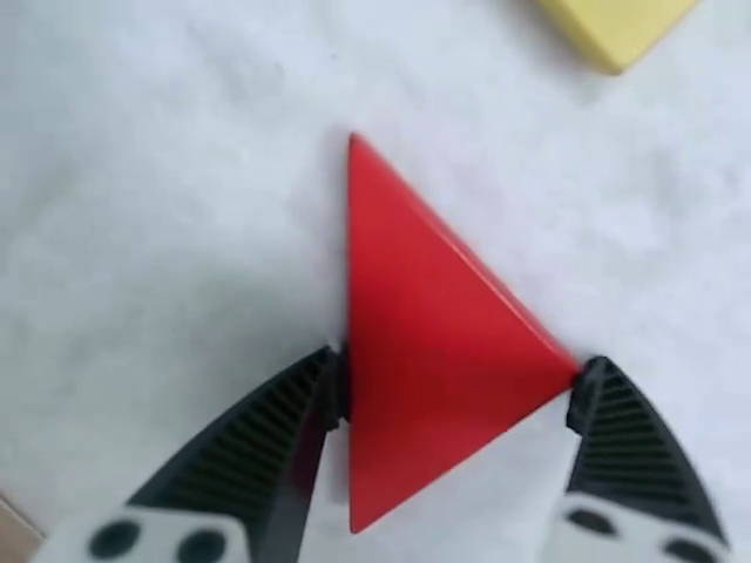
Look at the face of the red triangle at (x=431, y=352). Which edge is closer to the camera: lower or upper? Upper
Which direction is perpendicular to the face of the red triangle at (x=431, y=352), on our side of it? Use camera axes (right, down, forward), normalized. (-0.10, 0.44, -0.89)
